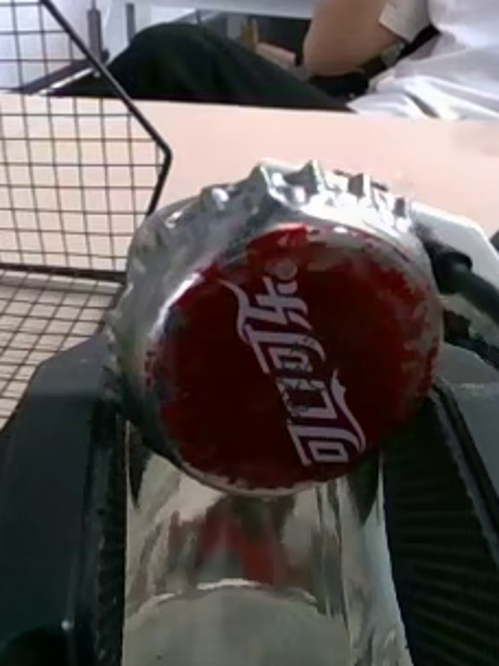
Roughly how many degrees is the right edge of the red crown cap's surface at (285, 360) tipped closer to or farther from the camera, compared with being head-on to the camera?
Farther by 11 degrees.
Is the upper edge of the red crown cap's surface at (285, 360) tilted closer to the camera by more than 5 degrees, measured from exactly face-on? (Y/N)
Y
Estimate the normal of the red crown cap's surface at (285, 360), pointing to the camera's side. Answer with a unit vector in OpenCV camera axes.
(0.13, 0.34, -0.93)
